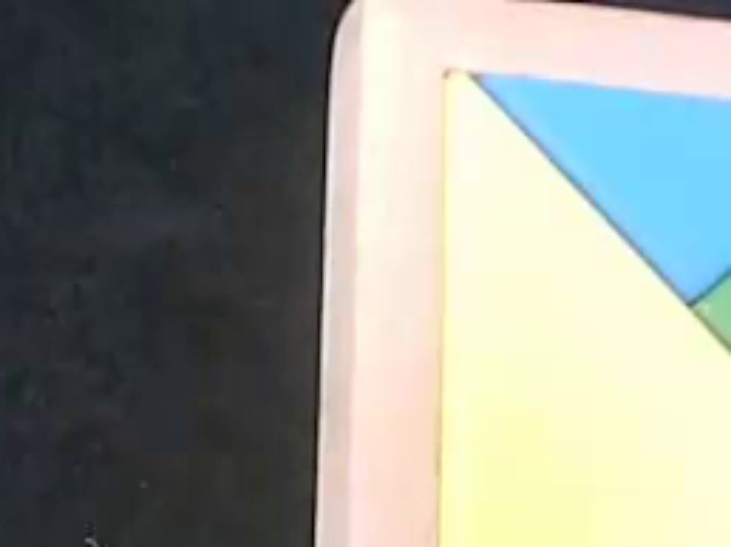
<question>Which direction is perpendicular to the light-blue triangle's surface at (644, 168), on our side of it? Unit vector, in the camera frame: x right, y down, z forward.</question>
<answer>[0.40, -0.39, -0.83]</answer>
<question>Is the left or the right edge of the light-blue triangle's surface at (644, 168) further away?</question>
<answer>Right.</answer>
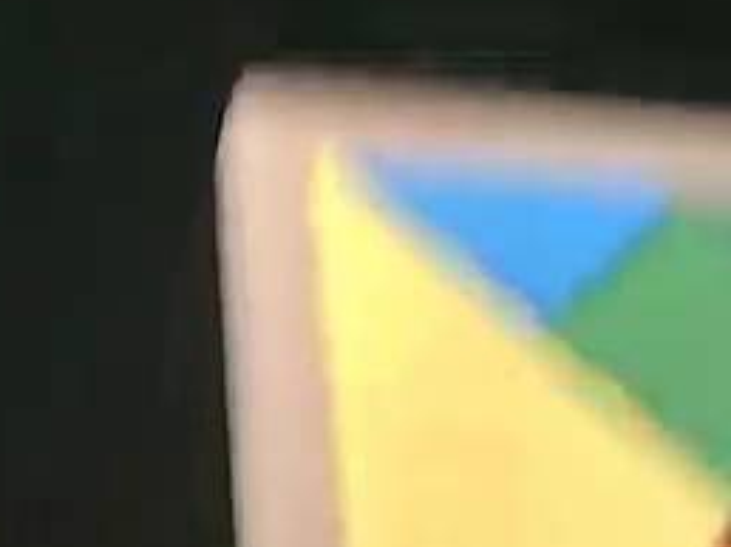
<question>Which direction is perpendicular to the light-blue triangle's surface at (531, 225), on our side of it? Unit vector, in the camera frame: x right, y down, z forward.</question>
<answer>[0.38, -0.35, -0.86]</answer>
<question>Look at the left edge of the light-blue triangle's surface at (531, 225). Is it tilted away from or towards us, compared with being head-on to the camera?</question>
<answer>Towards.</answer>
